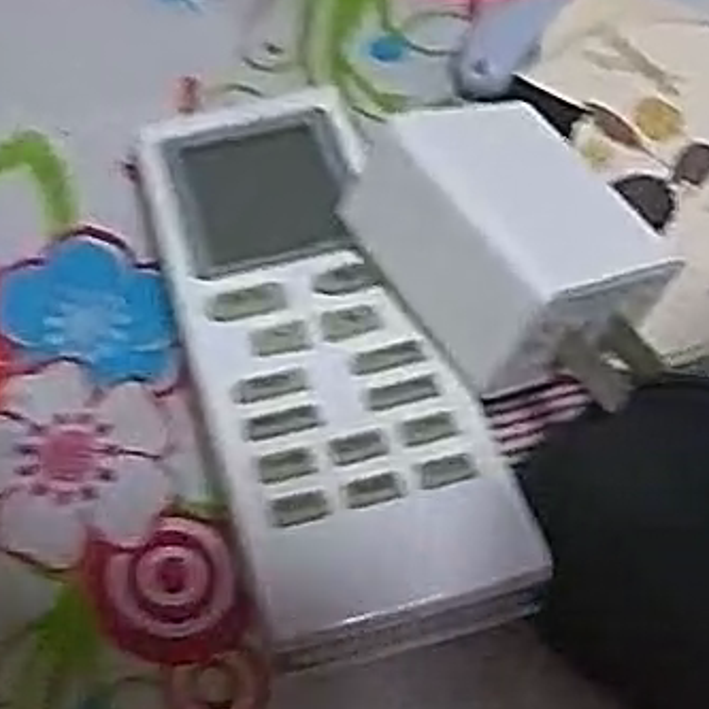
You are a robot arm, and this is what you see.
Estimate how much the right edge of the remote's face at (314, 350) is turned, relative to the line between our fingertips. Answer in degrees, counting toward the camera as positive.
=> 5
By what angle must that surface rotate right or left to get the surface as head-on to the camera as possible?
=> Turn it right by 5°
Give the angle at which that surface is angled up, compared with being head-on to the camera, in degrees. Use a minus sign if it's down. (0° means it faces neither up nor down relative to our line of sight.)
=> 37
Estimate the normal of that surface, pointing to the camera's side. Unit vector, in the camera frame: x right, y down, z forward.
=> x=-0.05, y=-0.60, z=-0.80
